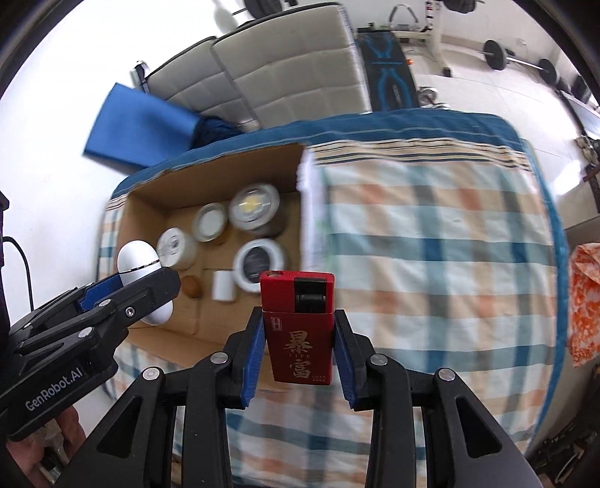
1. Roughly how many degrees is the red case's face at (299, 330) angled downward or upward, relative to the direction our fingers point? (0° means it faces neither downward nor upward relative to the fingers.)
Downward by 1 degree.
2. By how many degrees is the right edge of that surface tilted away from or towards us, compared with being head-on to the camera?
Towards us by 8 degrees.
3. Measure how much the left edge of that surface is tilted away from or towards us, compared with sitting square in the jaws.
Away from us by 7 degrees.
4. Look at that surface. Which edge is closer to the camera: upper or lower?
The upper edge.
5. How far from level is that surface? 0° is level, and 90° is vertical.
29 degrees.
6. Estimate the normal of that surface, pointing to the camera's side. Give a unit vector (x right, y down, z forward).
x=-0.11, y=0.23, z=-0.97
